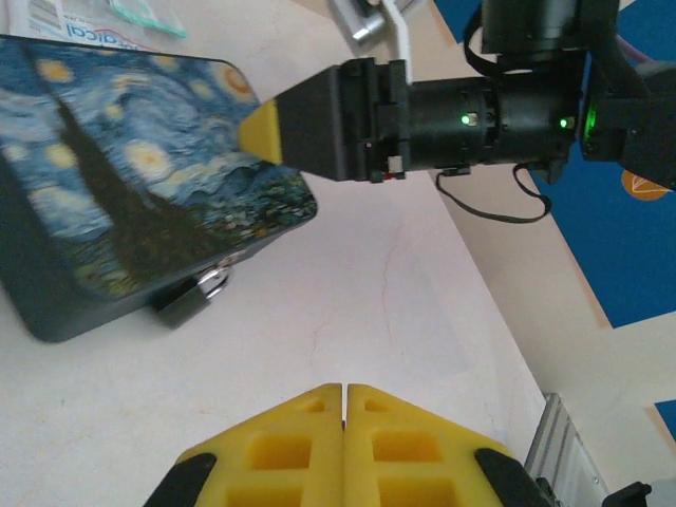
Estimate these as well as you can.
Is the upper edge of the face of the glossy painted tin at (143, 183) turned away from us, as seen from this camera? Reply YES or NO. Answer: YES
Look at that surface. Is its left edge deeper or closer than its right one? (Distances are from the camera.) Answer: closer
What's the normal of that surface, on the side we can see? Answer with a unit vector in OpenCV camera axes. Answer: x=0.71, y=-0.39, z=-0.58
